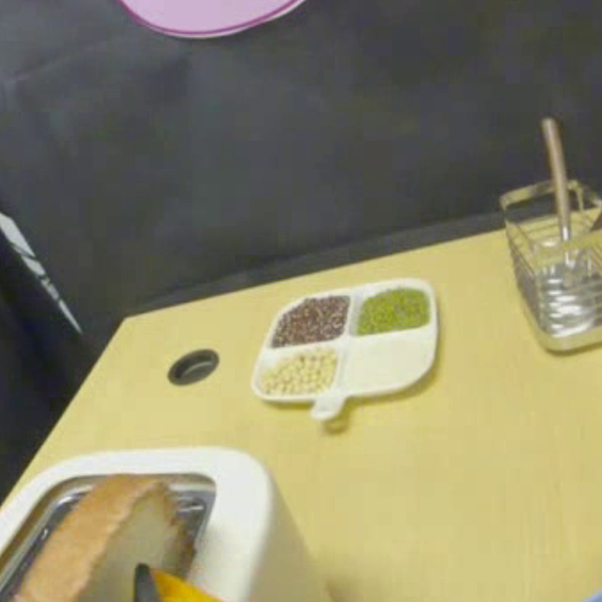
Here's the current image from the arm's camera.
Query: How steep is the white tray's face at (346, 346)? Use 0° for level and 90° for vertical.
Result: 2 deg
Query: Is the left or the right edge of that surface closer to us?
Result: the right edge
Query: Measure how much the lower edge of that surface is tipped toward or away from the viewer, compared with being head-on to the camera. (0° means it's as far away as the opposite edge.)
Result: toward the viewer by 54 deg
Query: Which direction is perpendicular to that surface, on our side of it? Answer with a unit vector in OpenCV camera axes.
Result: (-0.33, -0.81, -0.48)
